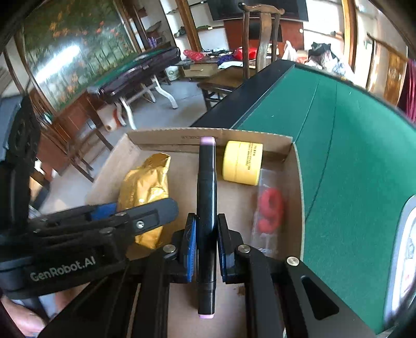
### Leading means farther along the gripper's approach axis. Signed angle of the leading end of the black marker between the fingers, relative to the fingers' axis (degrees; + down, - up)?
-58

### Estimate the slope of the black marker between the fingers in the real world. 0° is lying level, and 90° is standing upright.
16°

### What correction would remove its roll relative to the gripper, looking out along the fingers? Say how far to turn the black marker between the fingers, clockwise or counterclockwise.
0°

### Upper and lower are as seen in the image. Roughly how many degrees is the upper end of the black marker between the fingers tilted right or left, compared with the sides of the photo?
0°

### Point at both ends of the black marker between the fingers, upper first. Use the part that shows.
(207, 137) and (206, 318)

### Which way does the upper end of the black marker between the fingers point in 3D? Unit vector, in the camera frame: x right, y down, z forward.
x=0.00, y=-0.94, z=0.34

